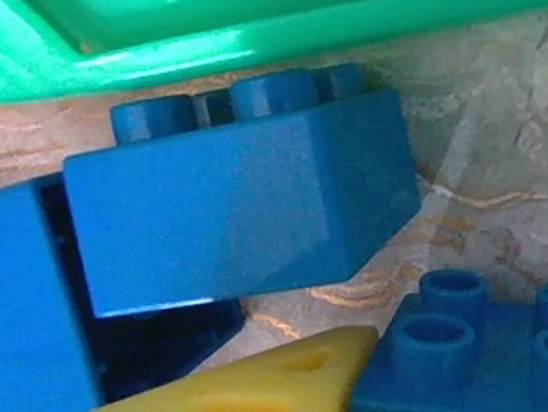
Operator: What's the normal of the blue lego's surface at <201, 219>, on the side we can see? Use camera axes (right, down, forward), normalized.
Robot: x=-0.42, y=0.23, z=-0.88
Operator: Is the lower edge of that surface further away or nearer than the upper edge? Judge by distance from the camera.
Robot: Further away.
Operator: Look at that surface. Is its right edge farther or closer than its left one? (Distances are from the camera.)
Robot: Closer.
